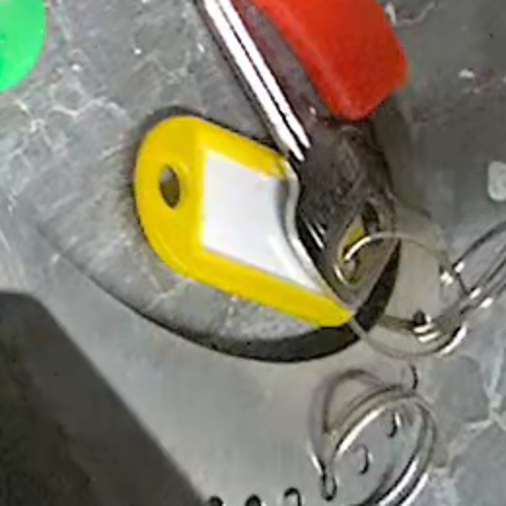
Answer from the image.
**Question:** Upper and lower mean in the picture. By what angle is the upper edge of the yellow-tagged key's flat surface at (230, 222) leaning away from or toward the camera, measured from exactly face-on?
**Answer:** 4 deg toward the camera

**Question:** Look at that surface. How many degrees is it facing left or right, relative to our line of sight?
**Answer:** 48 deg right

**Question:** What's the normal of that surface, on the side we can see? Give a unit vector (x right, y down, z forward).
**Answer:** (0.75, 0.06, -0.66)

